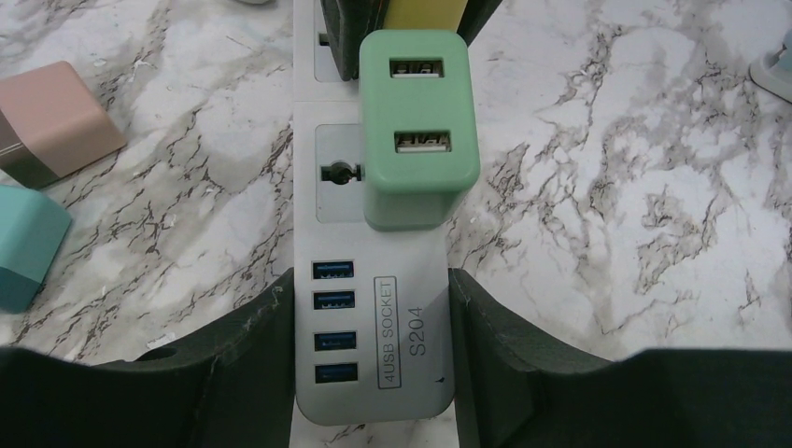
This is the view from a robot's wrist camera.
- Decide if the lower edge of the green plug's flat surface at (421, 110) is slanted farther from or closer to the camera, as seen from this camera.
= Closer to the camera.
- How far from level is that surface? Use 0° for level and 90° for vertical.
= 13°.
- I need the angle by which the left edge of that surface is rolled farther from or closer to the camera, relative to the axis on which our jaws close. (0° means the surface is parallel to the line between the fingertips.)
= Closer to the camera by 4°.
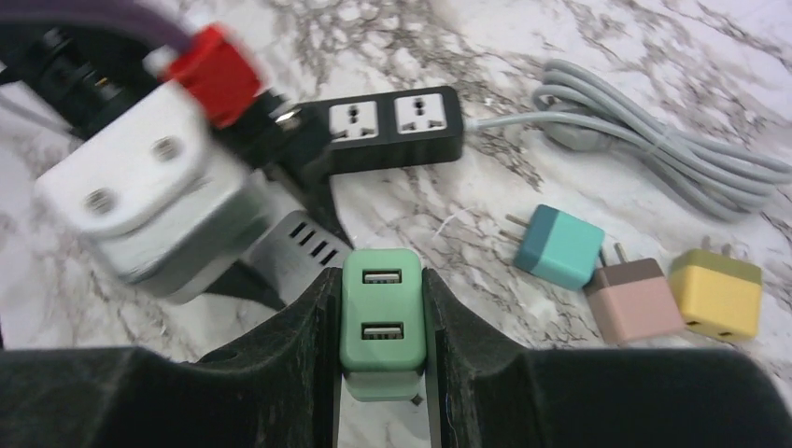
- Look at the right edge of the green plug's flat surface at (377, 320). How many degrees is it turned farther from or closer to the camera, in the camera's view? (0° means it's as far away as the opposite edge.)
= Closer to the camera by 2°.
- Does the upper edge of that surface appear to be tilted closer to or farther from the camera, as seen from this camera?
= Farther from the camera.
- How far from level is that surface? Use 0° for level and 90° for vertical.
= 6°.
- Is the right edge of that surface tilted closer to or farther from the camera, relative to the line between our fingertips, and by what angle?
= Farther from the camera by 1°.
